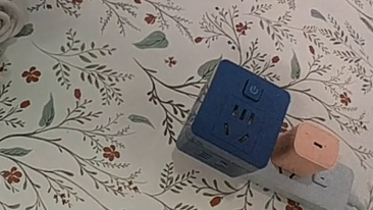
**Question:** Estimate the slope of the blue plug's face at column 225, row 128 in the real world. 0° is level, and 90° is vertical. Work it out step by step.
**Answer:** Normal (right, down, forward): [0.17, -0.28, -0.95]
Up: [0.21, -0.29, -0.93]
Result: 2°

